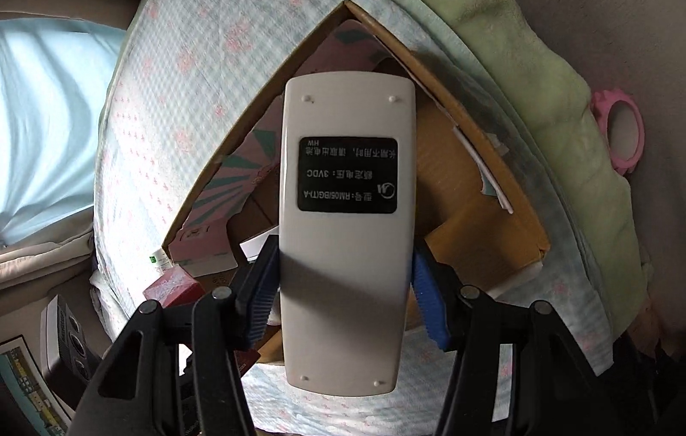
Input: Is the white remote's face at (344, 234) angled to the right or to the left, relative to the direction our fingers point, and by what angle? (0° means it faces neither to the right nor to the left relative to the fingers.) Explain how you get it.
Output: Normal (right, down, forward): x=-0.08, y=0.14, z=-0.99
Fingers: x=0.00, y=-0.41, z=0.91
Result: Left by 5°
